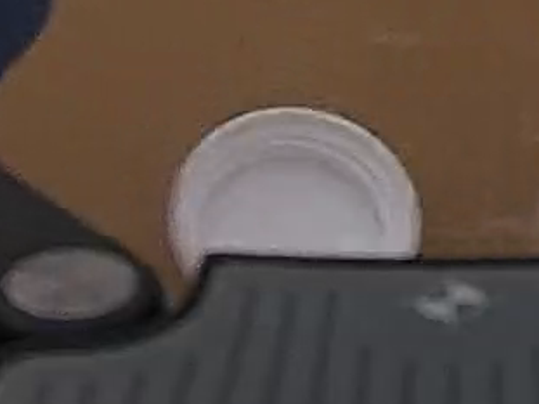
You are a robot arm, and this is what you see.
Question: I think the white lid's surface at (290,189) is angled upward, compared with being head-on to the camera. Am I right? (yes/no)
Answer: yes

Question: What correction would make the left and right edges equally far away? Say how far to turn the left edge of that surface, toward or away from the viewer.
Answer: turn it toward the viewer by 6 degrees

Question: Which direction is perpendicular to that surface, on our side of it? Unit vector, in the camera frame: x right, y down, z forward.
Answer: [-0.10, -0.44, -0.89]

